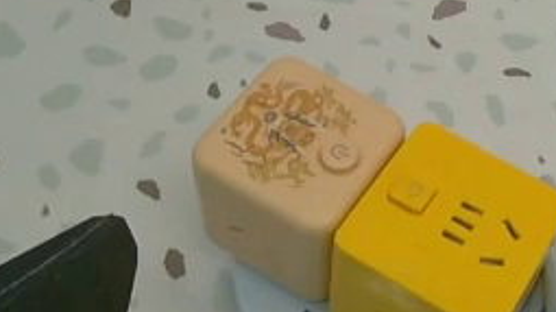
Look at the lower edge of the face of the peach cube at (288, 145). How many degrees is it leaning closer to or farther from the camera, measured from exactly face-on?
closer by 33 degrees
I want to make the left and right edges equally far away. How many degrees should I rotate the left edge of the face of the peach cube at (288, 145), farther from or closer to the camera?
turn it closer to the camera by 2 degrees
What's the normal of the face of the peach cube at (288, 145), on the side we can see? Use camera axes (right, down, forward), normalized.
(-0.04, -0.54, -0.84)
